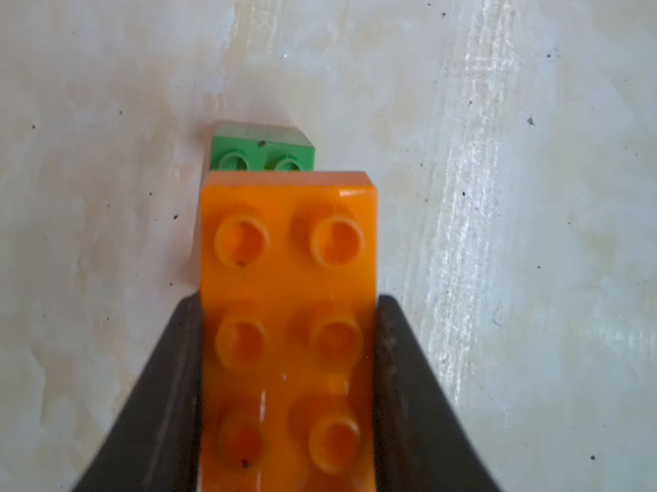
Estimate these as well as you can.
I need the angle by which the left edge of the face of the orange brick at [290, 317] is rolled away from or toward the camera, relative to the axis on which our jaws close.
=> 0 degrees.
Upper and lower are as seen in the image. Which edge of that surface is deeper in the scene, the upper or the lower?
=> The lower edge.
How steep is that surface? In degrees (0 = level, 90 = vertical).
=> 4 degrees.
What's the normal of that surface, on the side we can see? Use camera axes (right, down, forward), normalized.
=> x=0.08, y=0.29, z=-0.95
